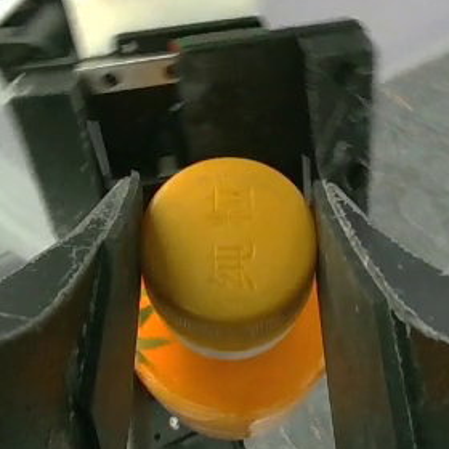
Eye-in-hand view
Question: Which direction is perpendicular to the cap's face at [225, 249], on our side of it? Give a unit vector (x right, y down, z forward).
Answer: (-0.03, -0.28, -0.96)

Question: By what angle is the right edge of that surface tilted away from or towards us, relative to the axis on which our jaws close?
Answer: 0°.

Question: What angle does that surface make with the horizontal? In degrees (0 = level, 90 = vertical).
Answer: 30°.

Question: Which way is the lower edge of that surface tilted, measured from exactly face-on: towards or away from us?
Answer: Towards us.

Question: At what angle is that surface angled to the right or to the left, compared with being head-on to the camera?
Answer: To the left by 2°.

